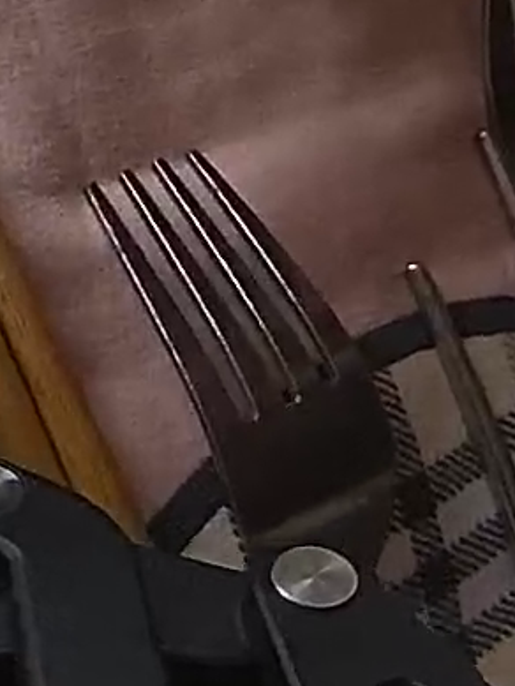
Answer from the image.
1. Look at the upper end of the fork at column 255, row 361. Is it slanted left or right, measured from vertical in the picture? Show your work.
Ends: upper column 135, row 158; lower column 367, row 566
Result: left
